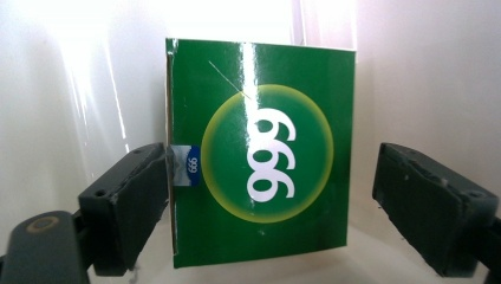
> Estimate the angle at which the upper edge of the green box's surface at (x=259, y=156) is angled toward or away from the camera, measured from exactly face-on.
Toward the camera by 7°
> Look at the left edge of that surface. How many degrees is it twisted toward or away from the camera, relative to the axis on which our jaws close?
Toward the camera by 11°
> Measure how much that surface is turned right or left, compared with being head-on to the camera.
Right by 14°
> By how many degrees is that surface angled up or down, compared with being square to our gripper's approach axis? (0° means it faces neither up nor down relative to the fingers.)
Up by 13°
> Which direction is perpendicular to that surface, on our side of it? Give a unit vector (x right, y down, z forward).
(0.21, 0.07, -0.98)
